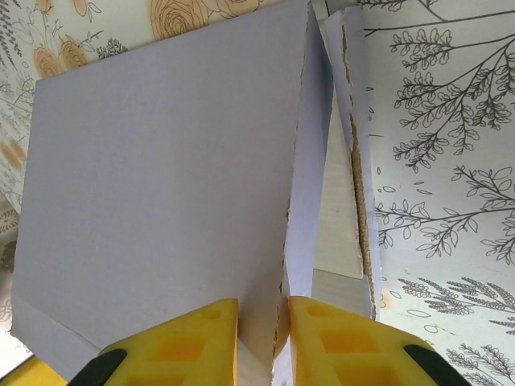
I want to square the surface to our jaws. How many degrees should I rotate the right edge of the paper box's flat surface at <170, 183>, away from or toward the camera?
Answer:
turn it away from the camera by 34 degrees
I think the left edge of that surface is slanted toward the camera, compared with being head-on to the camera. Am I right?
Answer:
no
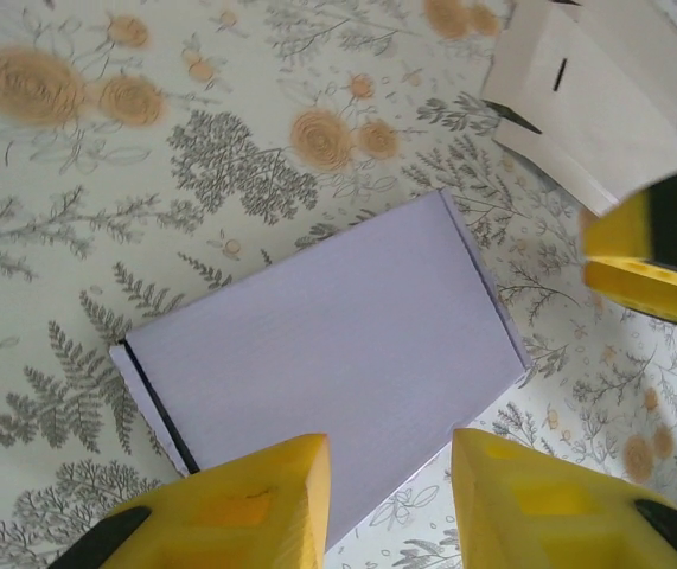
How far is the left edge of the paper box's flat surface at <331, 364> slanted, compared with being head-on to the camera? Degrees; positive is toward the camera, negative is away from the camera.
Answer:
22
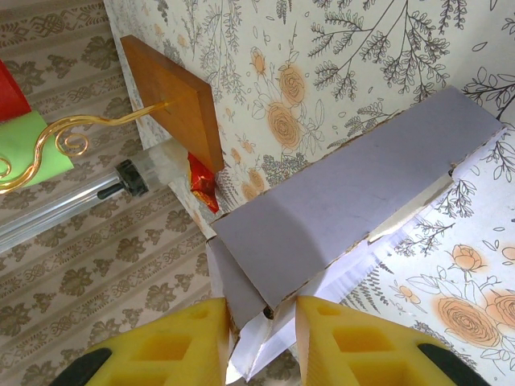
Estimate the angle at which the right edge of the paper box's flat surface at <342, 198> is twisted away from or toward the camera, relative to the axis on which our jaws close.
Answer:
away from the camera by 8 degrees
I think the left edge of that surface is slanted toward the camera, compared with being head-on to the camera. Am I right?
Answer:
yes
